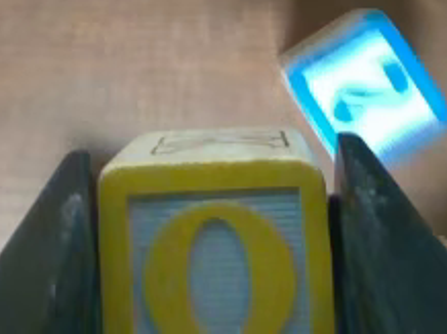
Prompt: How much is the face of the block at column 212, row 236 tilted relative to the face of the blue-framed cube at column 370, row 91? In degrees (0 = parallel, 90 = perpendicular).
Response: 7 degrees

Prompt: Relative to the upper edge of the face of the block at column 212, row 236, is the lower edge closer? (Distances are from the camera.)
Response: no

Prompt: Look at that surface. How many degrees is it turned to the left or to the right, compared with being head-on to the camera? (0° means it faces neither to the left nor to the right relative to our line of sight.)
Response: right by 4 degrees

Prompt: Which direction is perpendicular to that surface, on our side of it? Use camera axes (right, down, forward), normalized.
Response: [0.09, 0.26, -0.96]

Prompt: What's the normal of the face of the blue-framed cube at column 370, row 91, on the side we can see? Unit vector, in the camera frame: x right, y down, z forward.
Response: [-0.03, 0.22, -0.97]

